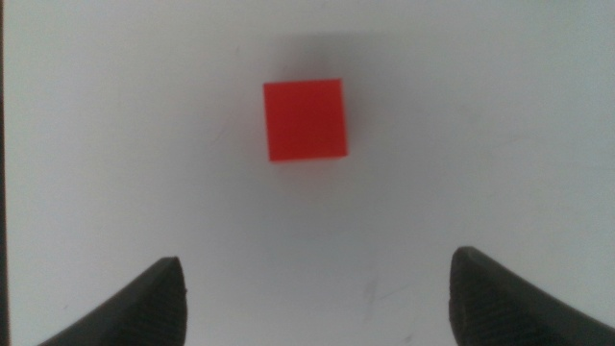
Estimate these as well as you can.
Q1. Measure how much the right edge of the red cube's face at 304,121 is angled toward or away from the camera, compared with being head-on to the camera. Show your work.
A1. Normal (right, down, forward): (0.04, -0.03, -1.00)
Result: 2° away

